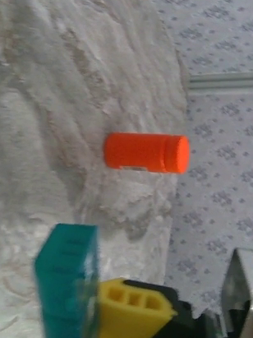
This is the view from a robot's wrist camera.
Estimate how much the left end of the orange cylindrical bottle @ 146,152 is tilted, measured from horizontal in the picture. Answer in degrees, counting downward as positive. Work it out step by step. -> Ends: left 104,149; right 188,156
Result: -5
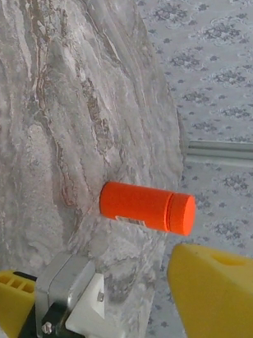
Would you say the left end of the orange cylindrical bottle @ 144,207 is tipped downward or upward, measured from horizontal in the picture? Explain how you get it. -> Ends: left 100,196; right 194,218
Result: Up
